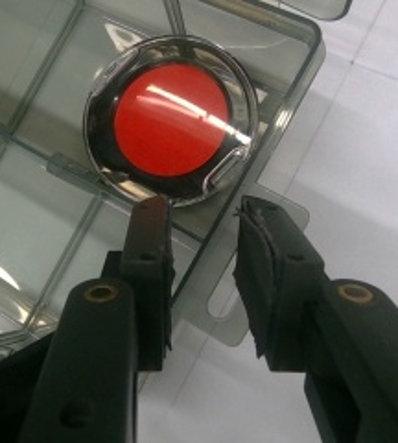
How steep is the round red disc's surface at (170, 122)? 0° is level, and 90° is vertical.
0°
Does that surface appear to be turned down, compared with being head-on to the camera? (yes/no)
no
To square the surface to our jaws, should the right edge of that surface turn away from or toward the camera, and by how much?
turn it 11° away from the camera
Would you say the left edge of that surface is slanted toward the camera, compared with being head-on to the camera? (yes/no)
no
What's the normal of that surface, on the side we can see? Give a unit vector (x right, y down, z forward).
[-0.12, -0.12, -0.99]
